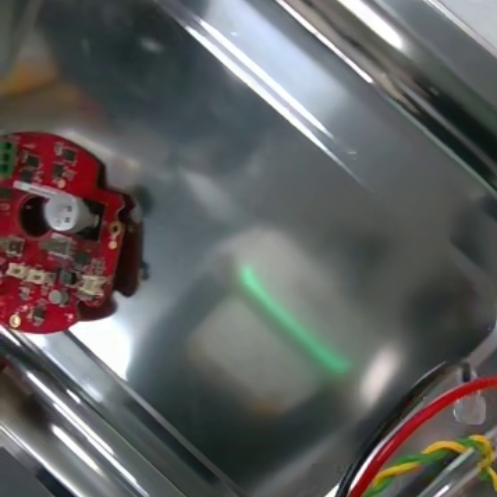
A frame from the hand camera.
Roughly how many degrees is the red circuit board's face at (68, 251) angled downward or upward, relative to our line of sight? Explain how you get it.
Normal (right, down, forward): x=-0.35, y=-0.10, z=-0.93
Result: up by 5°

